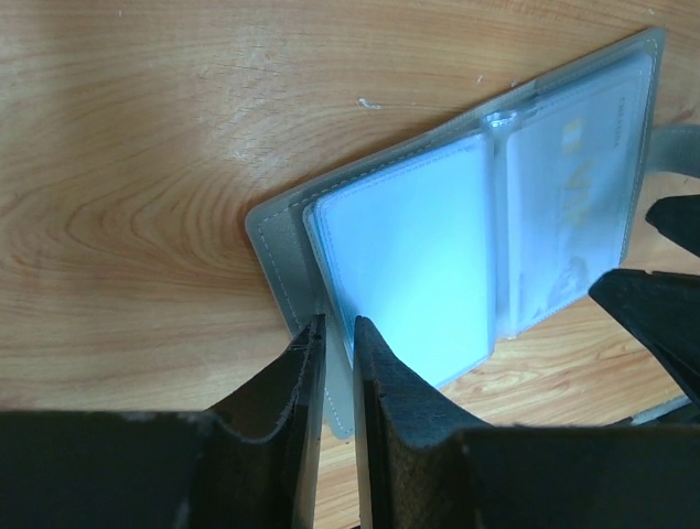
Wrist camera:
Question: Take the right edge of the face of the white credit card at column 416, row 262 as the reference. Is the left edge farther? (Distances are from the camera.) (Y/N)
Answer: N

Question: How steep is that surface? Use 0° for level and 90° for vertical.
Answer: 2 degrees

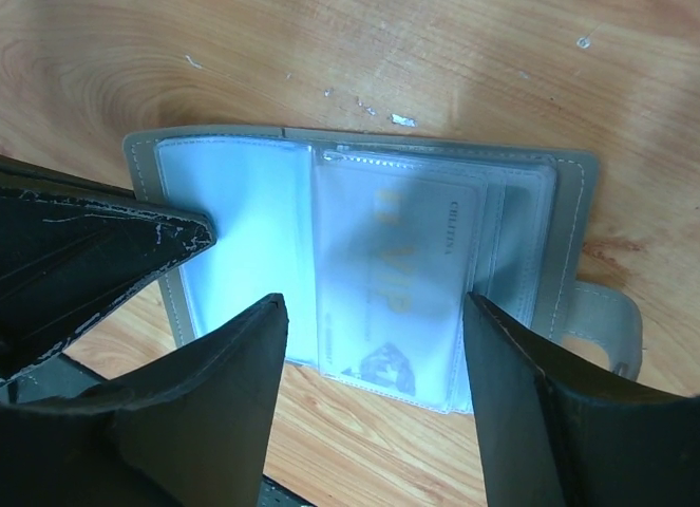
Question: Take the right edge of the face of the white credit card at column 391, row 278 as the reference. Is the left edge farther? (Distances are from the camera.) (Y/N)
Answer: Y

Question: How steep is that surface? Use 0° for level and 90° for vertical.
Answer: 2 degrees

